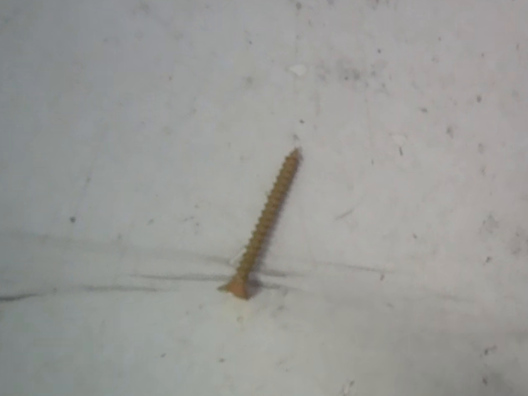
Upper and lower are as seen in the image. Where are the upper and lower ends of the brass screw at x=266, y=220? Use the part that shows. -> x=298, y=148 and x=233, y=295
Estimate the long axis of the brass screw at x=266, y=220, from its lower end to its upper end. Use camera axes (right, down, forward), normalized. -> (0.41, -0.89, 0.20)
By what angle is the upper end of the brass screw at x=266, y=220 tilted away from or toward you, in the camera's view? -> 9° away
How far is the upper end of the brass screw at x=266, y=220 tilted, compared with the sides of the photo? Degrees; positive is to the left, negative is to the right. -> -24
